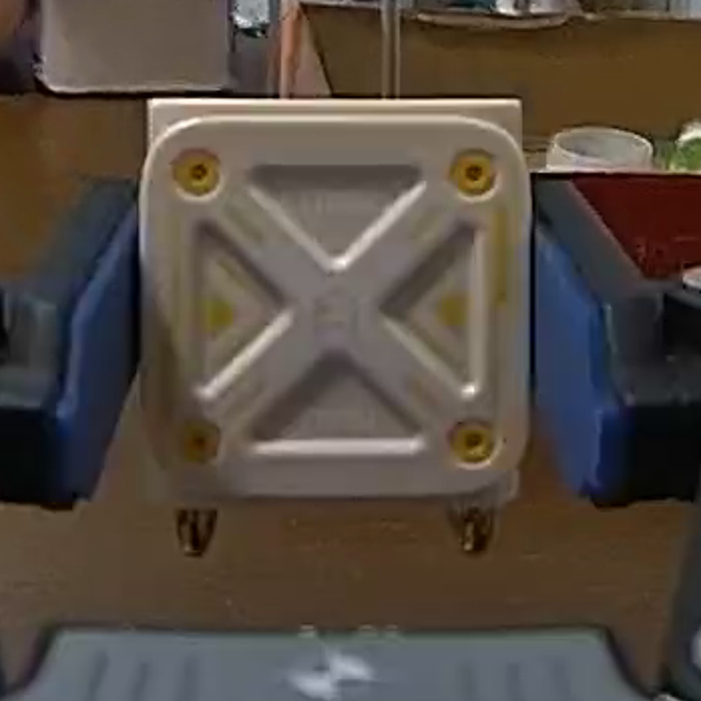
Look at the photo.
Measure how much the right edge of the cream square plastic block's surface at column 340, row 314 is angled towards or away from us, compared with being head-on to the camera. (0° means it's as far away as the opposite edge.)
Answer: away from us by 4°
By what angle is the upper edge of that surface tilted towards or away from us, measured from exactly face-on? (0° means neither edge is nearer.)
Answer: towards us by 7°
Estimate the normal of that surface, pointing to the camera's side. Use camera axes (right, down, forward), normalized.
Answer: [0.08, 0.14, -0.99]
